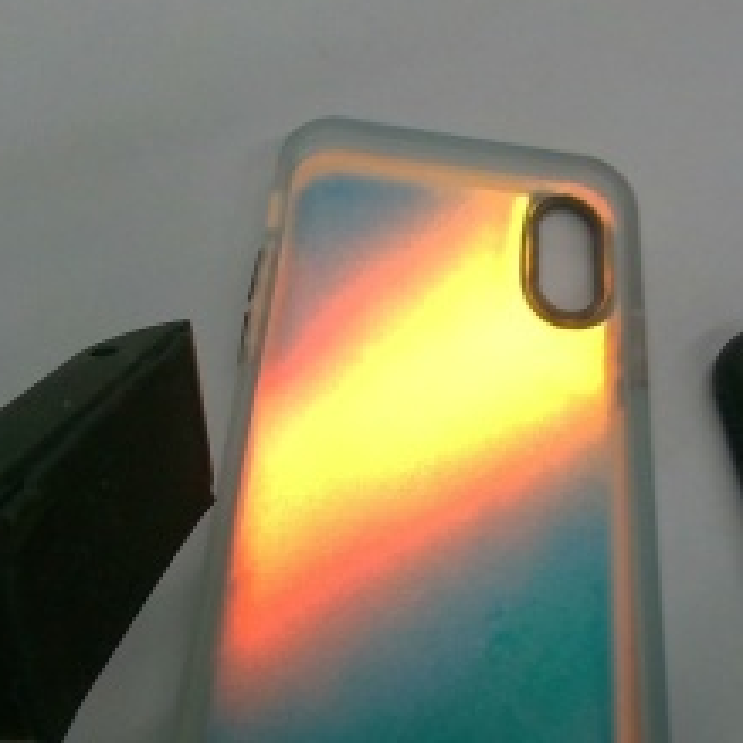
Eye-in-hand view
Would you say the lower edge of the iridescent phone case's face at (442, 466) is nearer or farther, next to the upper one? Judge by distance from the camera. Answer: Nearer
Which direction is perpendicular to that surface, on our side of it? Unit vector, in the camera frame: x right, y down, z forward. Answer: [0.06, -0.36, -0.93]
